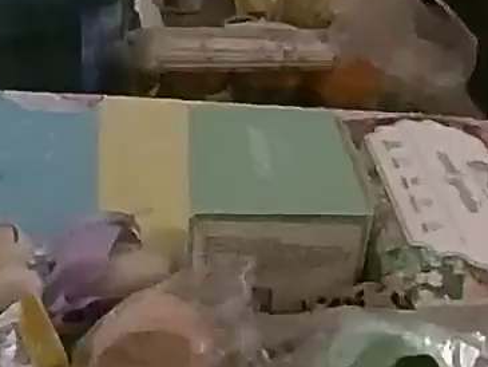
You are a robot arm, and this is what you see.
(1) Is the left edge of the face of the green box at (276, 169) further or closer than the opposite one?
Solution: closer
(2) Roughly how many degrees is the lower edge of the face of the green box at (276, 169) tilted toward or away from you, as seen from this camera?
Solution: 61° toward
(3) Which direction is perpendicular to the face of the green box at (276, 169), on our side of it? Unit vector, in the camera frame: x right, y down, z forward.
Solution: (0.07, -0.86, -0.50)
